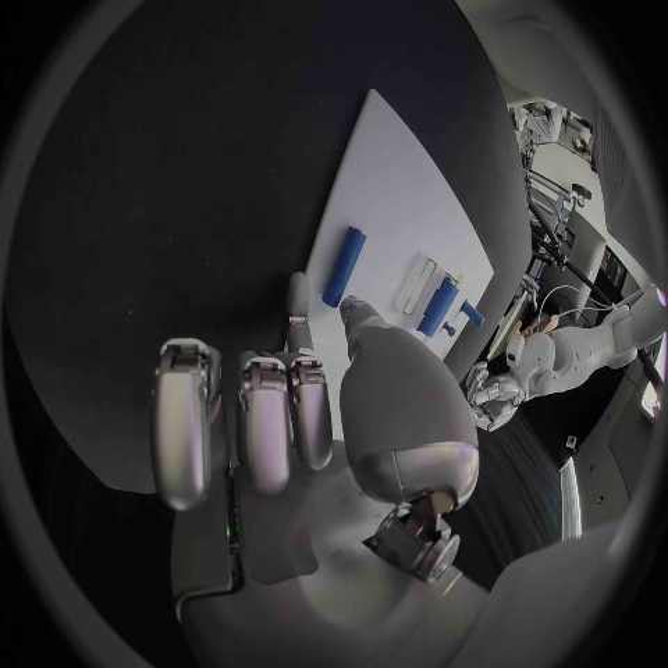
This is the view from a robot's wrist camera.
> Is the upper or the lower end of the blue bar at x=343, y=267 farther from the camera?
the lower end
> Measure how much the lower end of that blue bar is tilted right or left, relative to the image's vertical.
22 degrees left
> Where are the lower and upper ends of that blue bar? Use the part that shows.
x=327, y=305 and x=358, y=229
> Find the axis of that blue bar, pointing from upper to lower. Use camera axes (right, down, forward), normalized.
(-0.43, 0.78, 0.46)
